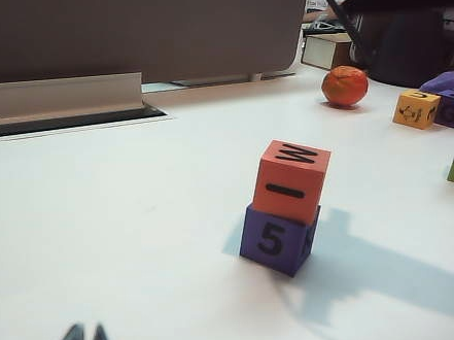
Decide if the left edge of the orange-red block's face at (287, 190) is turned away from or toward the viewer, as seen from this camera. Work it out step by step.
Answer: Normal (right, down, forward): (-0.33, 0.37, -0.87)
Result: Away from the viewer.
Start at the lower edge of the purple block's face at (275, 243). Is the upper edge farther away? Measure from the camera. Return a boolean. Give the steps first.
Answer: Normal (right, down, forward): (-0.39, 0.33, -0.86)
Result: False
